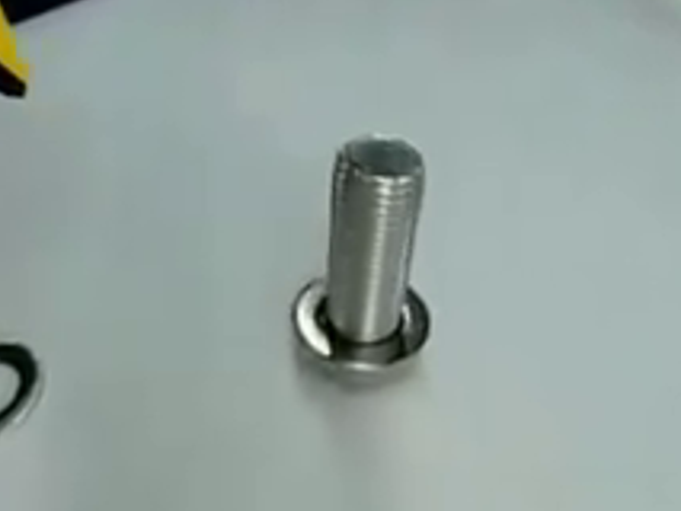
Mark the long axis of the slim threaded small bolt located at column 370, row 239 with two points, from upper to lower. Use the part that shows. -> column 381, row 136 and column 358, row 343
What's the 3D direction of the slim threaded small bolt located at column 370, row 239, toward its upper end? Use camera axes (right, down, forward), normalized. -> x=0.06, y=-0.76, z=-0.65
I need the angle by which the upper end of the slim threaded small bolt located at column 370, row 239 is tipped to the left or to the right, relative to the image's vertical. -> to the right by 7 degrees
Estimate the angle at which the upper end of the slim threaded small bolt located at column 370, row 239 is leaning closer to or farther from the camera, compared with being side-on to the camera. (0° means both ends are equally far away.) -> closer to the camera by 40 degrees
